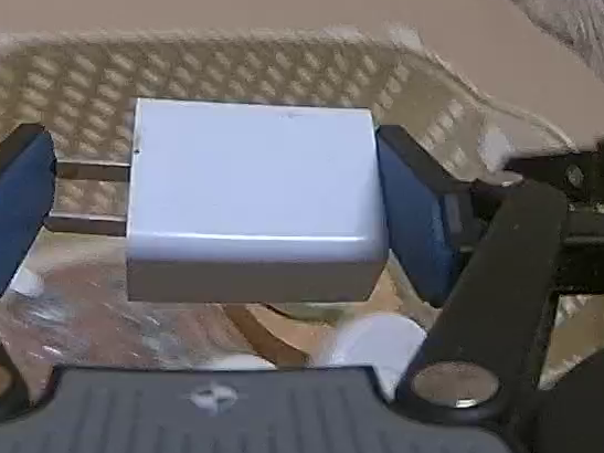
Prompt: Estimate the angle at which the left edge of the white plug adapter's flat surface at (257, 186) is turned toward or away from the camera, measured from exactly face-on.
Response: 4° toward

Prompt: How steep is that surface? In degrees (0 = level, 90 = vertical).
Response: 22°

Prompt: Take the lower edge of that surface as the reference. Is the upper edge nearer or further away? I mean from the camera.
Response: further away

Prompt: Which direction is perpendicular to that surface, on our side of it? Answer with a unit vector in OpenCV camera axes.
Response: [0.11, -0.45, -0.89]

